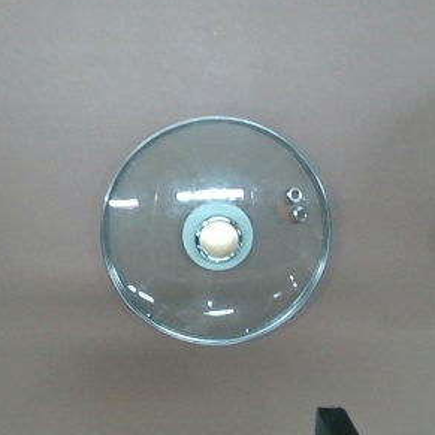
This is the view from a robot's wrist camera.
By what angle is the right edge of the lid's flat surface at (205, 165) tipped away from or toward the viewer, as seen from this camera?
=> 2° away from the viewer
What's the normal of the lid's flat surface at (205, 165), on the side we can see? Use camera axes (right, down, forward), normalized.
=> (0.05, 0.12, -0.99)
